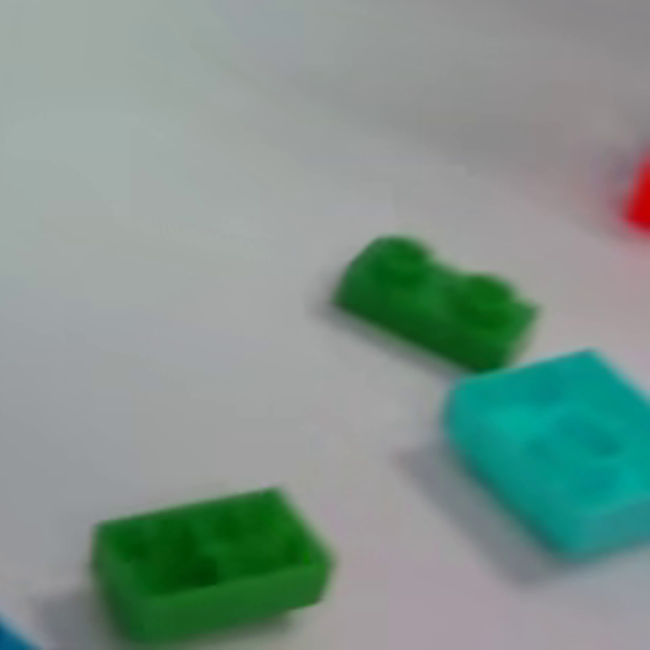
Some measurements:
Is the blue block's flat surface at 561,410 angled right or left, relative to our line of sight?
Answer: Right.
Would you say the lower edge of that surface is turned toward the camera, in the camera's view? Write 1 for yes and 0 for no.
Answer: 1
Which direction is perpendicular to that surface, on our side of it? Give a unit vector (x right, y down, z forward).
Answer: [0.19, -0.74, -0.64]
